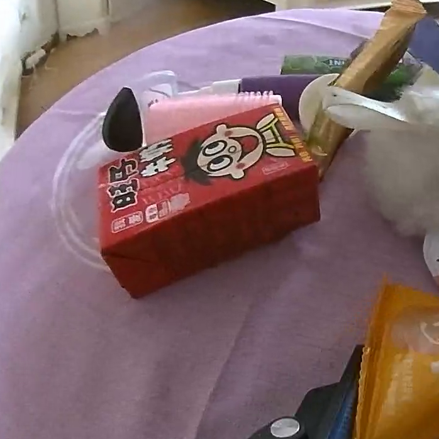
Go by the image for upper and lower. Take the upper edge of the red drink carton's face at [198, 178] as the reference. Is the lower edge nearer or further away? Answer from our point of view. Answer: Nearer
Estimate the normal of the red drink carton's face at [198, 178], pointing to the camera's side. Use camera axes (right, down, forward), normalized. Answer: (-0.20, -0.64, -0.74)
